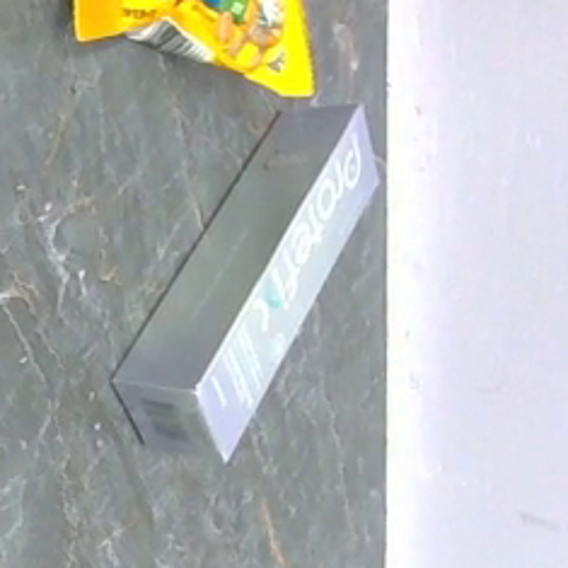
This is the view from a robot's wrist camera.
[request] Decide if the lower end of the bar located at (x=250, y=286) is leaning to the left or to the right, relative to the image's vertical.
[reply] left
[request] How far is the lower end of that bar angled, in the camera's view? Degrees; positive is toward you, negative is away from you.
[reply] 40
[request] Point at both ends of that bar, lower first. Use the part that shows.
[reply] (x=155, y=449) and (x=356, y=105)
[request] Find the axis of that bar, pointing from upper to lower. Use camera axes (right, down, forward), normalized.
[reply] [-0.36, 0.68, -0.63]
